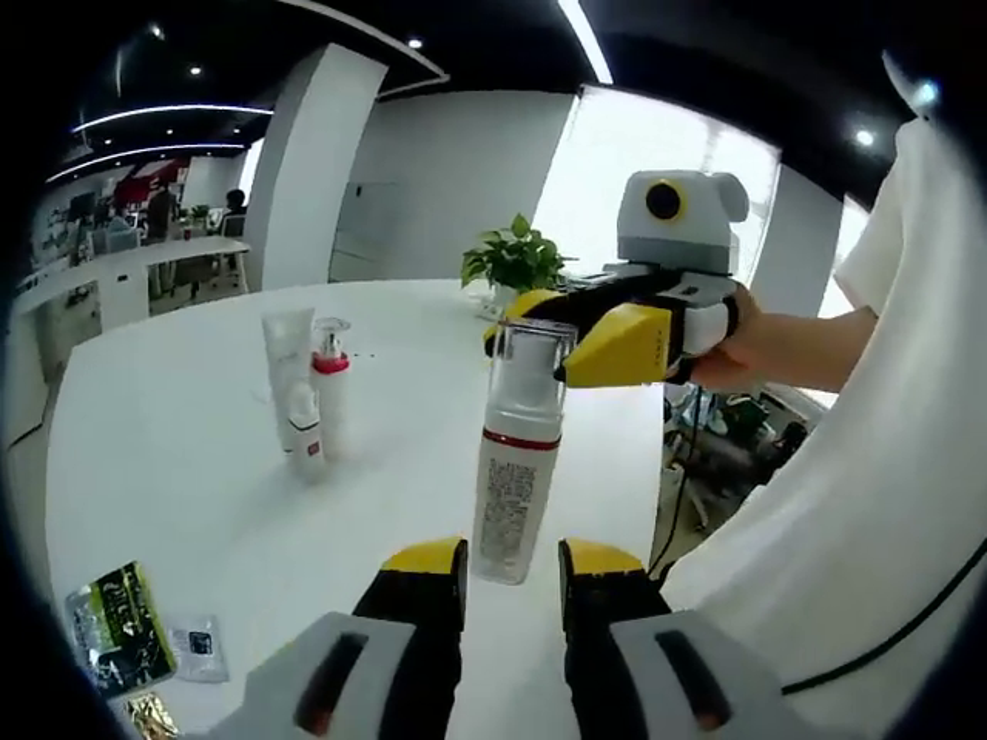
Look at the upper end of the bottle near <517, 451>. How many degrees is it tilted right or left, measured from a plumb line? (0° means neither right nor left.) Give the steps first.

Ends: upper <533, 319>; lower <500, 582>
Axis, lower to upper (right, down, forward): x=0.09, y=-0.98, z=-0.17
Up: x=0.25, y=-0.89, z=-0.39
Result: 13 degrees left

